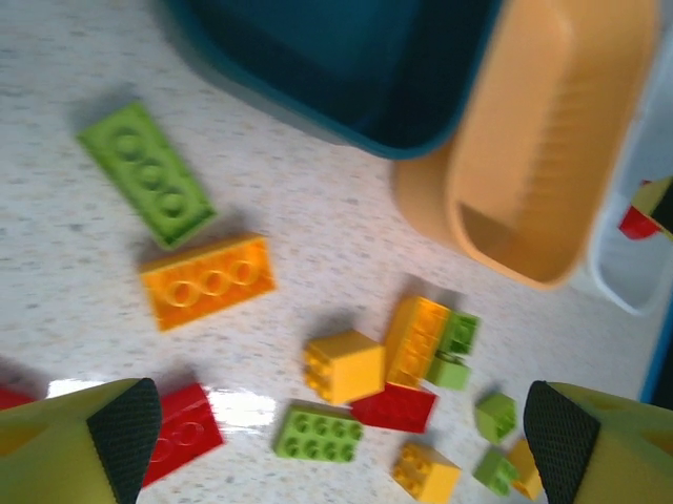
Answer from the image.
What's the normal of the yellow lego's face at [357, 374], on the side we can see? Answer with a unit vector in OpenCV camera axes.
[0.52, 0.15, -0.84]
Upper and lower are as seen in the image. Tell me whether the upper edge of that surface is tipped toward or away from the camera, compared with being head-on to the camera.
toward the camera
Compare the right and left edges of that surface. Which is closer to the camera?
the left edge
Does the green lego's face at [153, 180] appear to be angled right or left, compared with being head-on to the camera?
right
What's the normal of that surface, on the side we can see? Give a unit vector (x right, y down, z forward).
[0.54, 0.15, -0.83]
